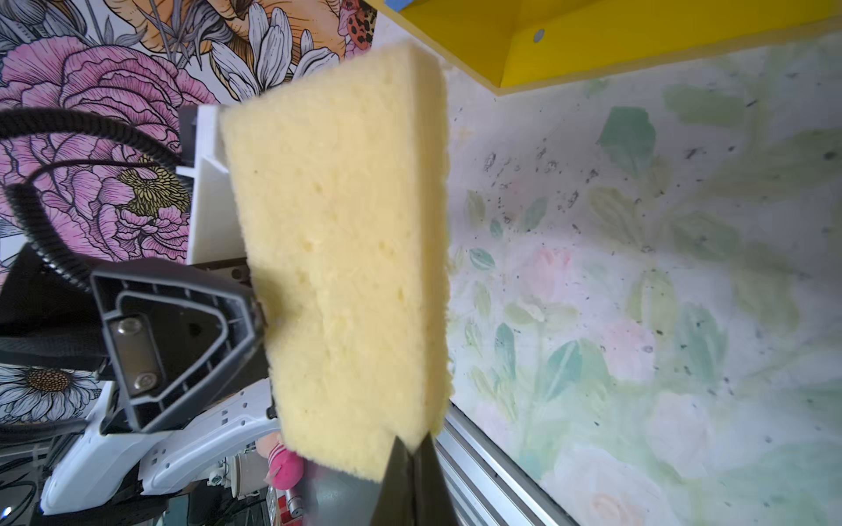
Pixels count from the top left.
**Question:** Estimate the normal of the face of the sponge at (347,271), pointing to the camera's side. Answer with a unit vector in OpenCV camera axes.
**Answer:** x=-0.45, y=0.16, z=-0.88

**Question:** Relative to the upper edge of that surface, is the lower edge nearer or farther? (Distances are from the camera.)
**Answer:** farther

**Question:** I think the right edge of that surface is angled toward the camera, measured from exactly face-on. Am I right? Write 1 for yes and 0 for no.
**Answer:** 1

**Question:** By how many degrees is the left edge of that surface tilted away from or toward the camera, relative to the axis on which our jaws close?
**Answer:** 29° away from the camera

